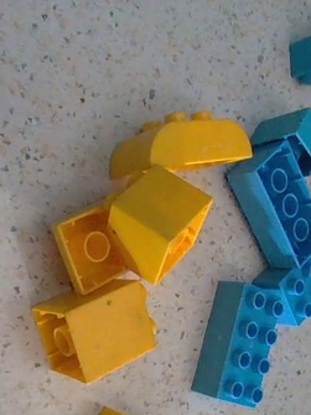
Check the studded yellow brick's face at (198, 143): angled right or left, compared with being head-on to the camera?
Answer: right
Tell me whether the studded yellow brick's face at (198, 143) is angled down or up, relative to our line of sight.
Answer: up
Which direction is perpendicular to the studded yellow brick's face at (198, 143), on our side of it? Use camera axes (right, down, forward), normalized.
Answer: x=0.61, y=-0.07, z=-0.79
